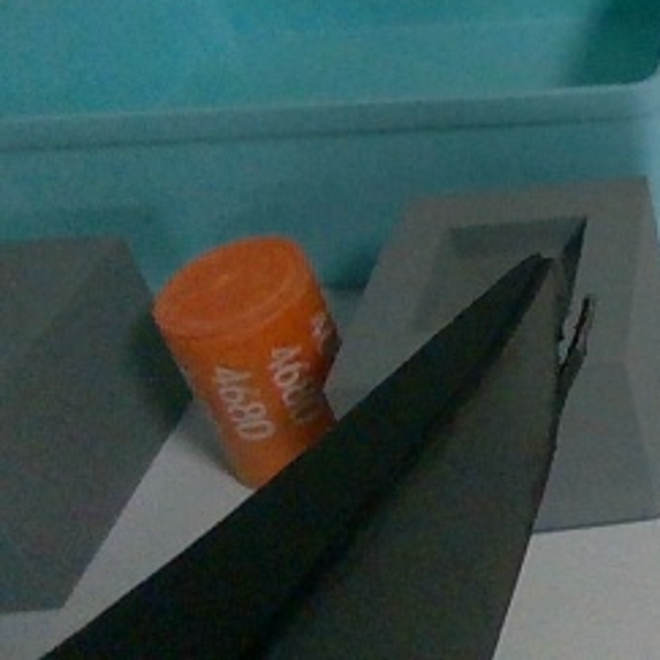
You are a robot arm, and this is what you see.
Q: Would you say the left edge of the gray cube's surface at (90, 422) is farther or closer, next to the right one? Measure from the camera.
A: closer
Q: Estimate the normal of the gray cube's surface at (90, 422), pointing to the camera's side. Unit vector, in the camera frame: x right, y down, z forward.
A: x=0.91, y=0.03, z=-0.41
